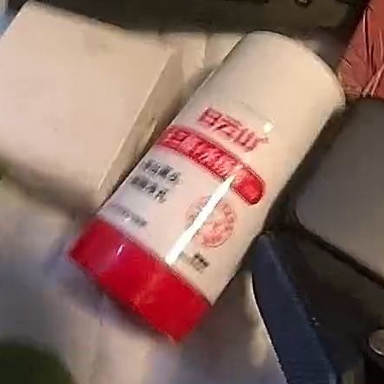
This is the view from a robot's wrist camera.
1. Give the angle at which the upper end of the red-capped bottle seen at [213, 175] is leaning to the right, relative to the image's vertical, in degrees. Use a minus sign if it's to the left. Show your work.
Ends: upper [302, 39]; lower [118, 307]
Result: 34
